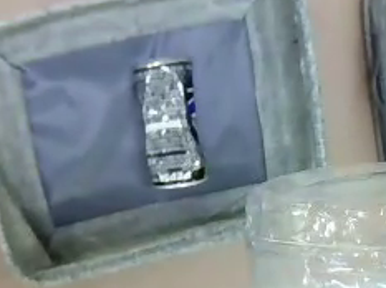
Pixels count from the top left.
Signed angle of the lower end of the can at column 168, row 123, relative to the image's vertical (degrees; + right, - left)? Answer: 8
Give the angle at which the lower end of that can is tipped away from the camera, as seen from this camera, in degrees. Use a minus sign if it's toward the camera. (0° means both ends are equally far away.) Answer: 6
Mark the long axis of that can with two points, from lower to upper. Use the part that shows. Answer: column 178, row 187 and column 159, row 59
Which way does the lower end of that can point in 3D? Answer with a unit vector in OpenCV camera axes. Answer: x=0.15, y=0.98, z=0.14
